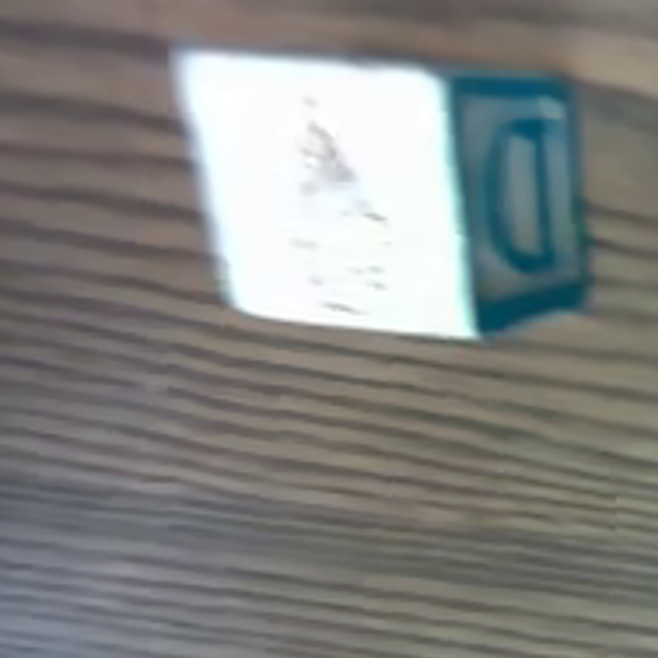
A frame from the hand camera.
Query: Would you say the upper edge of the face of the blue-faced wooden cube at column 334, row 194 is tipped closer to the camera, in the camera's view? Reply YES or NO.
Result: YES
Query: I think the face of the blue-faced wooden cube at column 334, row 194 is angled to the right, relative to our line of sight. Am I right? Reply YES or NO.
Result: NO
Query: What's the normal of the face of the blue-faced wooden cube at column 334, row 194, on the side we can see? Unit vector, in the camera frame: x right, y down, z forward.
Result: x=-0.61, y=0.21, z=-0.77
